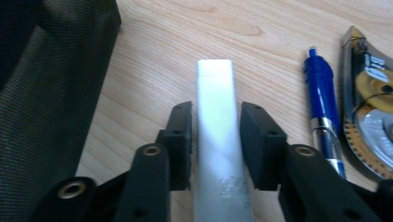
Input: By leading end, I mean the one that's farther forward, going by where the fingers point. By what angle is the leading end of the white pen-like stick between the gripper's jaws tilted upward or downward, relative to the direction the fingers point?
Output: 48 deg upward
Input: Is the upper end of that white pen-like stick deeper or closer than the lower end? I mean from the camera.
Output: Deeper
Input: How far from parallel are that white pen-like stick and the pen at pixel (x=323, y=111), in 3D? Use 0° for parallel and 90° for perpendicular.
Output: 8 deg
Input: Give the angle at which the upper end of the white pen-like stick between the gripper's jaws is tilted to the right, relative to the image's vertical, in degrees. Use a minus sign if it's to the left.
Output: -3
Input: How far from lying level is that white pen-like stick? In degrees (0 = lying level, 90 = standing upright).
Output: 2 deg
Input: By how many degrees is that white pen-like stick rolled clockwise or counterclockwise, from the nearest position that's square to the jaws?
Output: 0 deg
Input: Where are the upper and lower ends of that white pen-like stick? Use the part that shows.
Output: (x=214, y=59) and (x=222, y=221)
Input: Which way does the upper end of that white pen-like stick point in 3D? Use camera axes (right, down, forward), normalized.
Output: x=0.00, y=-0.91, z=0.41
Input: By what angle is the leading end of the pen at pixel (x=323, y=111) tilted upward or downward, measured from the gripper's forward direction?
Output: 48 deg upward
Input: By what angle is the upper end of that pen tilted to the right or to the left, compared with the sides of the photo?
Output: 8 deg to the left
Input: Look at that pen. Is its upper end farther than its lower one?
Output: Yes
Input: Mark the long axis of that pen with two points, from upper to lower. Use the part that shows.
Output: (x=314, y=46) and (x=332, y=177)
